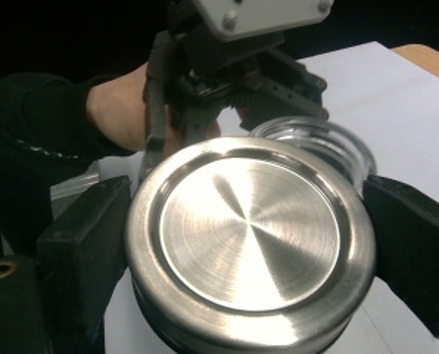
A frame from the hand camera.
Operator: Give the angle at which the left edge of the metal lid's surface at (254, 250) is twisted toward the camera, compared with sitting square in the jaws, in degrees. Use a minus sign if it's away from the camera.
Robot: -2
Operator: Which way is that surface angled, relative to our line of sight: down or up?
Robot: Up
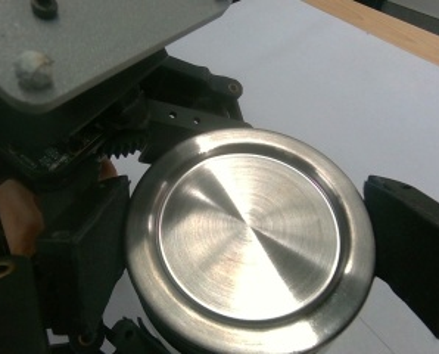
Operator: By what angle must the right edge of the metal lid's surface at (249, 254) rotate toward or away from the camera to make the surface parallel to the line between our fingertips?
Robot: Turn it 5° toward the camera
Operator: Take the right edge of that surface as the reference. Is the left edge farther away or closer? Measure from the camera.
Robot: Closer
